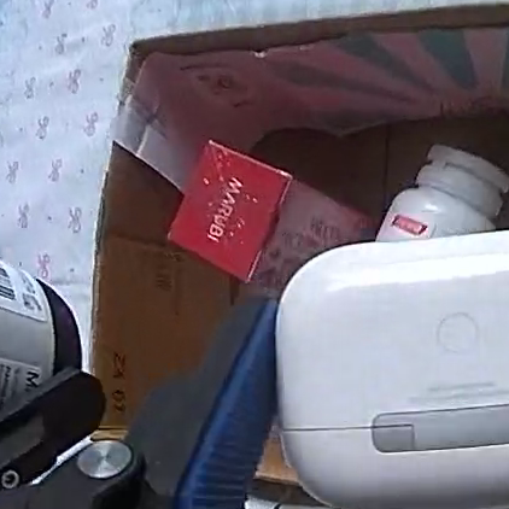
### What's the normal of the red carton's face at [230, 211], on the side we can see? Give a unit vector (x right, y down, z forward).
(-0.49, -0.15, -0.86)

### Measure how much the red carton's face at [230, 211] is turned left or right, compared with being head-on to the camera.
left by 32°

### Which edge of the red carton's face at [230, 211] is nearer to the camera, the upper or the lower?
lower

